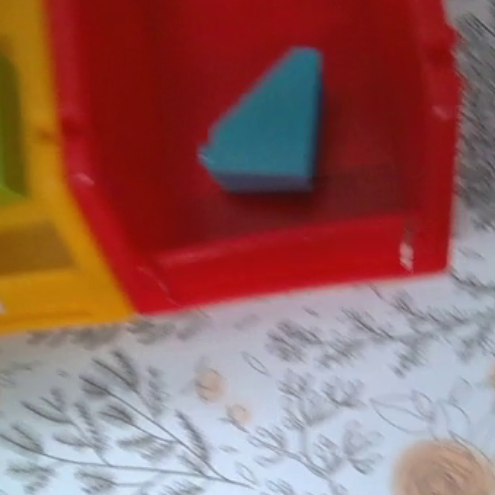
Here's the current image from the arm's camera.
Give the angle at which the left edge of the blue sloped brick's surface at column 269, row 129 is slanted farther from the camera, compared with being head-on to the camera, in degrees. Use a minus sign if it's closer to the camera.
8

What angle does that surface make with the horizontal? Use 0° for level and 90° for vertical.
1°

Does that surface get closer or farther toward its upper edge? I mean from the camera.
farther

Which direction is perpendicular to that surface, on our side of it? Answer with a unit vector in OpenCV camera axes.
(-0.17, -0.18, -0.97)

